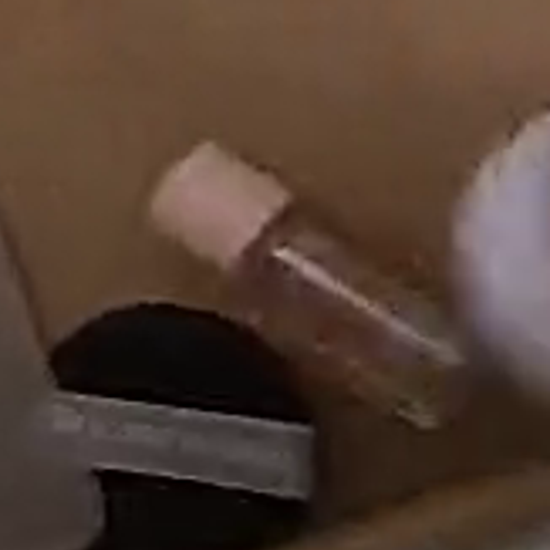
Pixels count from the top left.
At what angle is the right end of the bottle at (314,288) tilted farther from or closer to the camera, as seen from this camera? closer by 2 degrees
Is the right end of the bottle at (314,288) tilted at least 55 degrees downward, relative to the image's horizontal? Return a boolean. false
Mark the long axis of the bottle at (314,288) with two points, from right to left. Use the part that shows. (462,403) and (169,167)
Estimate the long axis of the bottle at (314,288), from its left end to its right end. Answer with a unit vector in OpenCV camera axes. [0.75, 0.66, -0.05]
